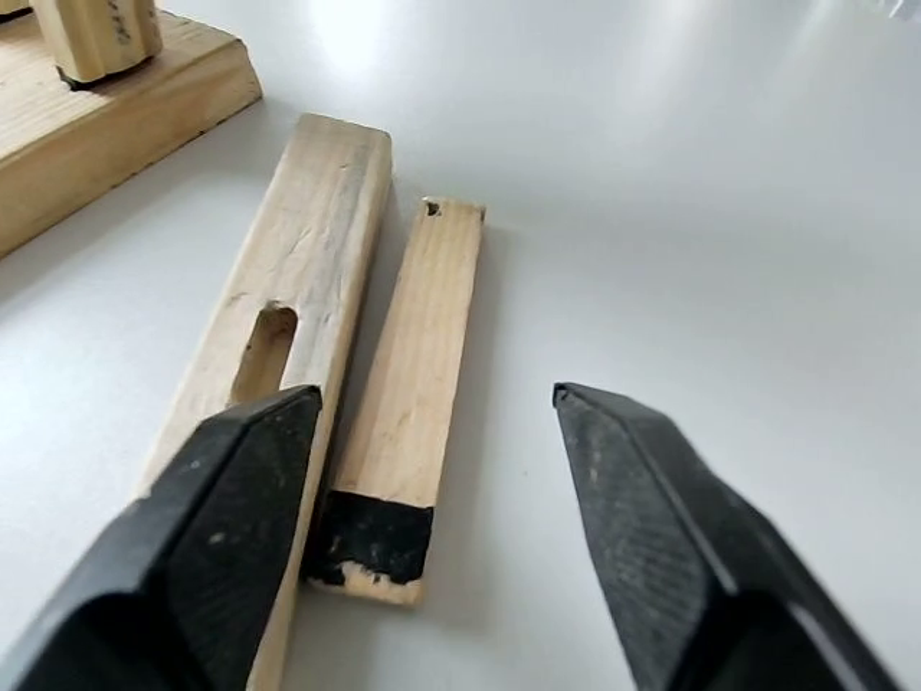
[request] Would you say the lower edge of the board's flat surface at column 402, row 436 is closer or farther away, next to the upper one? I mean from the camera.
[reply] Closer
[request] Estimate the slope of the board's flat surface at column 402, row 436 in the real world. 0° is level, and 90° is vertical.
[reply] 2 degrees
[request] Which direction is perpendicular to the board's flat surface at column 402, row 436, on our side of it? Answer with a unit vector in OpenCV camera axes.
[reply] (0.08, -0.57, -0.82)
